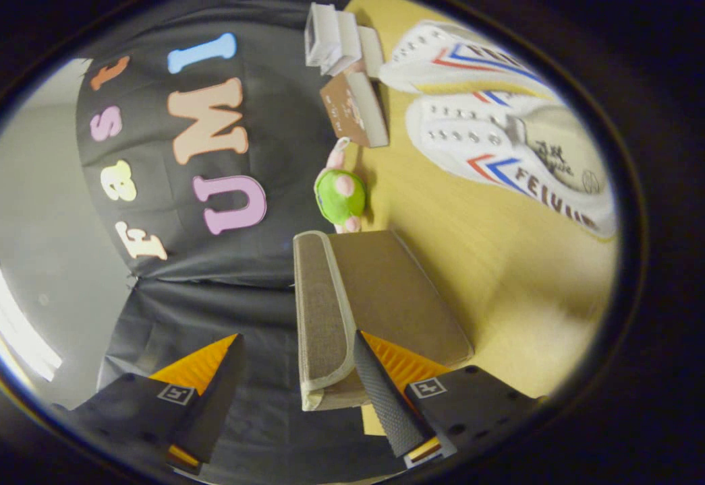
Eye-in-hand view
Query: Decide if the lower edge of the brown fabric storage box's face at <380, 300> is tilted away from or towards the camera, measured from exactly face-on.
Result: towards the camera
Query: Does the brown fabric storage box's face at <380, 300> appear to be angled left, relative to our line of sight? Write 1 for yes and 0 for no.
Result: 0
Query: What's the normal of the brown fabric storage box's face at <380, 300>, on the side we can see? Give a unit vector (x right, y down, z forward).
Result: x=0.15, y=-0.81, z=-0.57
